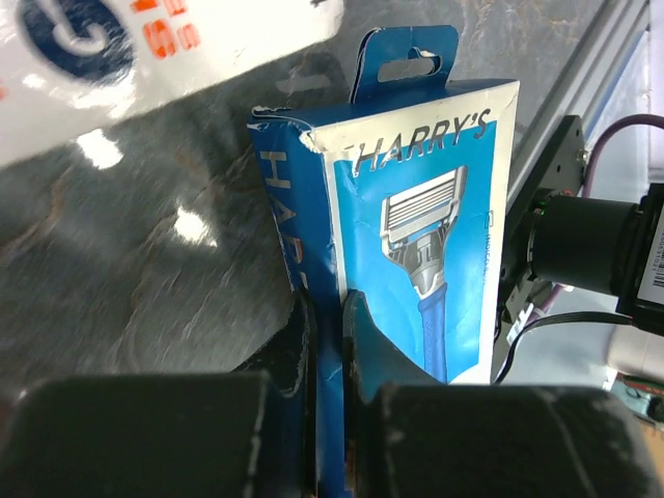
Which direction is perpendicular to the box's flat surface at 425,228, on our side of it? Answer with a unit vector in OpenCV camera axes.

(0.61, 0.30, -0.73)

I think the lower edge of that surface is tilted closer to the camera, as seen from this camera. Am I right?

No

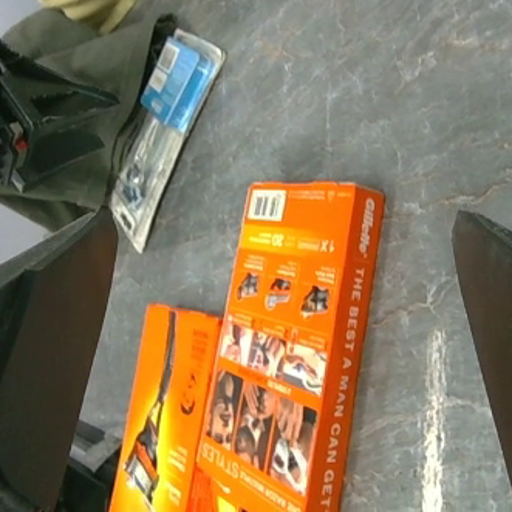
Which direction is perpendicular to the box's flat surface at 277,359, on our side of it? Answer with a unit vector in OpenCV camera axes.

(-0.79, -0.16, -0.59)

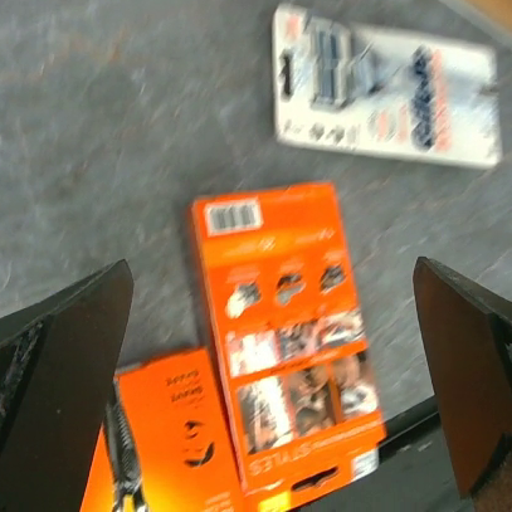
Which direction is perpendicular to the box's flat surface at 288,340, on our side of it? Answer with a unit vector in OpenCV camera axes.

(0.33, -0.09, -0.94)

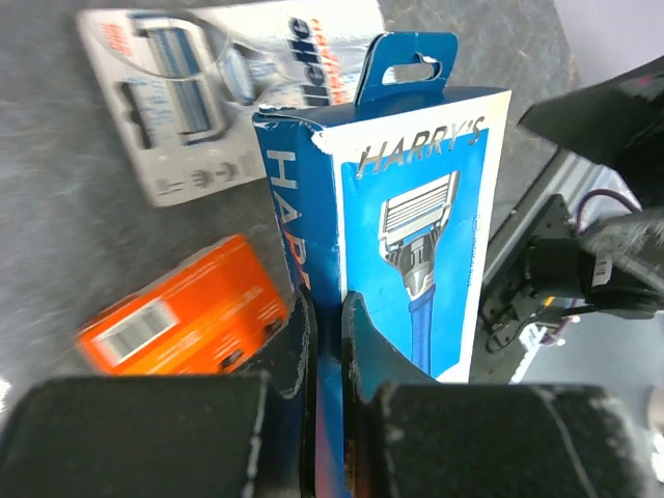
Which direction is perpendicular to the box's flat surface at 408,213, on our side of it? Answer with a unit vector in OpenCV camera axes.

(0.69, 0.33, -0.65)

